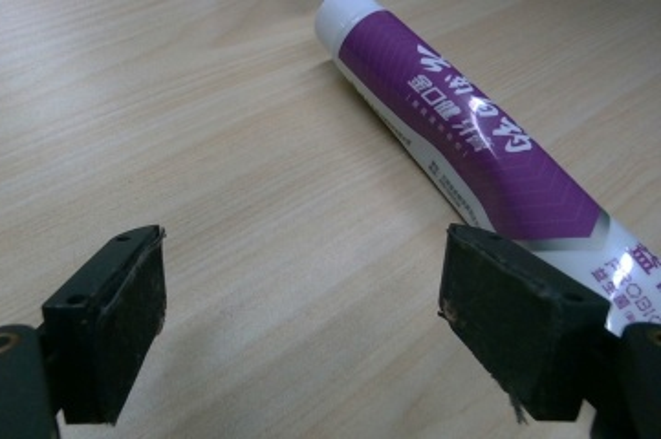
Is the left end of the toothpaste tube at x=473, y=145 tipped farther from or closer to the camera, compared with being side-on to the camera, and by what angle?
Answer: farther by 20°
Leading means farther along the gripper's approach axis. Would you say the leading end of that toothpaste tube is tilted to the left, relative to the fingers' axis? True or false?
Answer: true
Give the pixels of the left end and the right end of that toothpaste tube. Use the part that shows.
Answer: x=323, y=3 and x=660, y=322
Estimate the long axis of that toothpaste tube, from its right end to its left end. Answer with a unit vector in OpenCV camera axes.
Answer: (-0.55, -0.76, 0.34)
